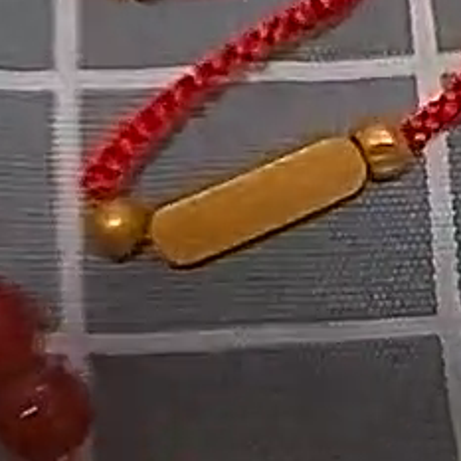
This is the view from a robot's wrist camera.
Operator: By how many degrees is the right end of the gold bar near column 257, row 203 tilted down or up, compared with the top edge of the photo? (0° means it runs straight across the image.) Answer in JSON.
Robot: {"direction": "up", "degrees": 24}
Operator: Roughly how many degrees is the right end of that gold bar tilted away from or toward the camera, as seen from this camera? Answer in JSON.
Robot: {"direction": "away", "degrees": 3}
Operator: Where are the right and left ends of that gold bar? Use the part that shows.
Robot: column 362, row 154 and column 150, row 249
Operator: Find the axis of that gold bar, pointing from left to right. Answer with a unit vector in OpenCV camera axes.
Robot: [0.91, -0.42, 0.03]
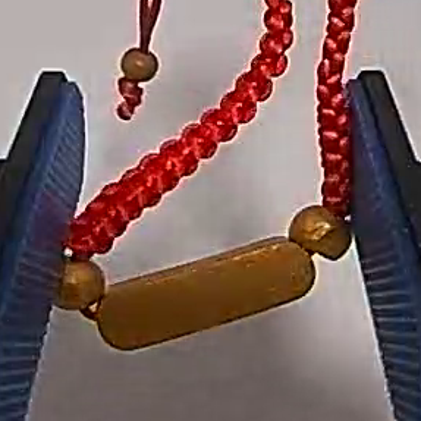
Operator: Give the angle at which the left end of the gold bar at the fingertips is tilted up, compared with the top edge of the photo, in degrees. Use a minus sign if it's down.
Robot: -17
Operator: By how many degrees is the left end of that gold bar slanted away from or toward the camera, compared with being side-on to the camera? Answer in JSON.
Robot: {"direction": "toward", "degrees": 3}
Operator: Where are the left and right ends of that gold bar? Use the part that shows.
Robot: column 96, row 327 and column 312, row 260
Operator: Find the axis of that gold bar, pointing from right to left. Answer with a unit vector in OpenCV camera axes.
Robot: [-0.95, 0.30, -0.08]
